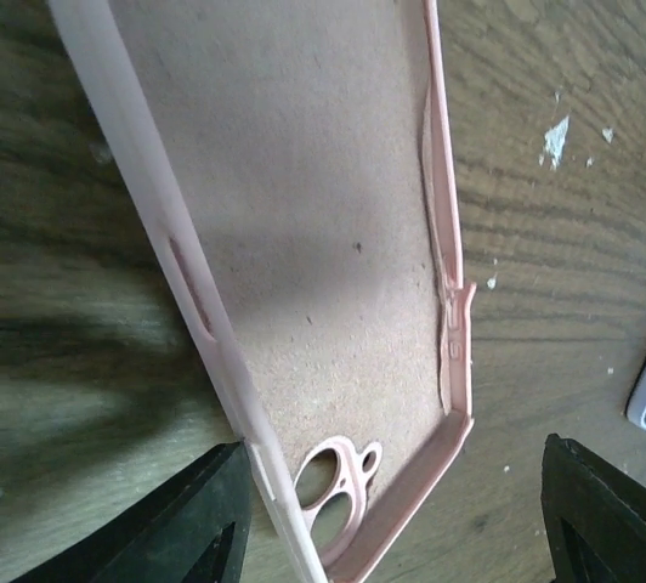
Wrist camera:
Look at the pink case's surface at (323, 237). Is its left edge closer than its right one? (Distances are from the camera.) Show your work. Normal (right, down, forward): x=0.58, y=0.25, z=-0.78
Result: yes
